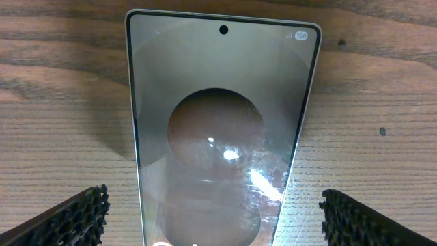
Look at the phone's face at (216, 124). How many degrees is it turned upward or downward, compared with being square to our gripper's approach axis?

6 degrees up.

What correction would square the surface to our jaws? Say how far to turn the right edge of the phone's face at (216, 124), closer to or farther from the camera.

Turn it 2 degrees closer to the camera.

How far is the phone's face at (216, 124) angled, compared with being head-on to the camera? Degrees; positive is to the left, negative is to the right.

-1

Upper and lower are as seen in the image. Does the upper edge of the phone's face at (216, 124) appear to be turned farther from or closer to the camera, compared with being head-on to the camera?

Closer.

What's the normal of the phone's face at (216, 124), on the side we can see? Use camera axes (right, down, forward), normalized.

(0.02, 0.35, -0.94)

